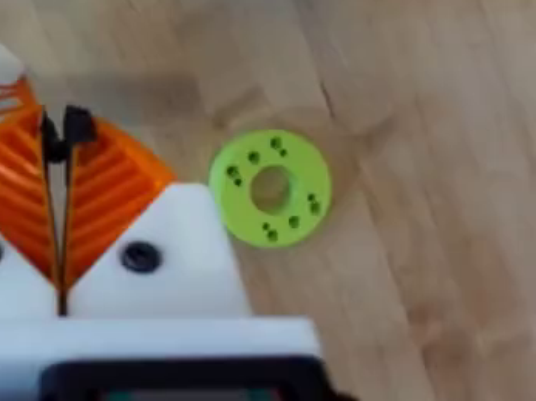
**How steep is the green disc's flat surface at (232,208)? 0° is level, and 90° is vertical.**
2 degrees

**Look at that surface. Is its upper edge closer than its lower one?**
Yep

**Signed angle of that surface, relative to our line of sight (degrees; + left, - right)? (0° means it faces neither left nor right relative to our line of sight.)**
-21

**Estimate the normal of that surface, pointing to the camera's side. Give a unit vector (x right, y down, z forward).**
(0.41, 0.13, -0.90)

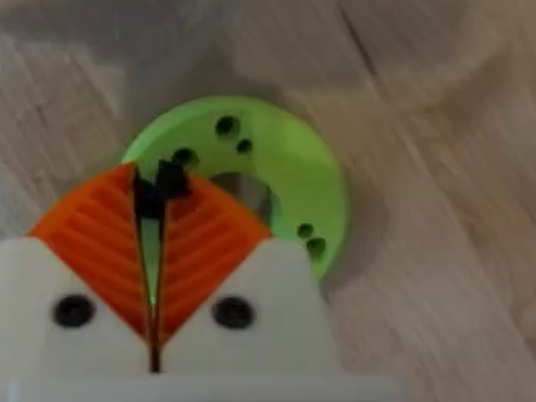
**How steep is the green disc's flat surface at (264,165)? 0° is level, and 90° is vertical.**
2 degrees

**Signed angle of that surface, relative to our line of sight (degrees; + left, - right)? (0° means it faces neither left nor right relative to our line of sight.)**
-14

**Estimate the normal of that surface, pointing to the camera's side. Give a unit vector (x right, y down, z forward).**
(0.23, 0.27, -0.93)

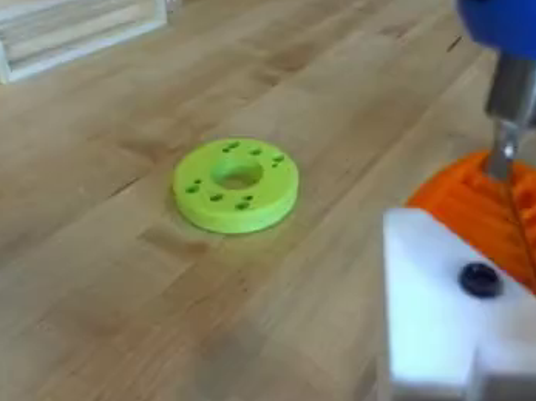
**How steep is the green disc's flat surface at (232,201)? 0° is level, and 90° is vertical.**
2 degrees

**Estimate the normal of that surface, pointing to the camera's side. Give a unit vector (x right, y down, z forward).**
(-0.04, -0.72, -0.69)

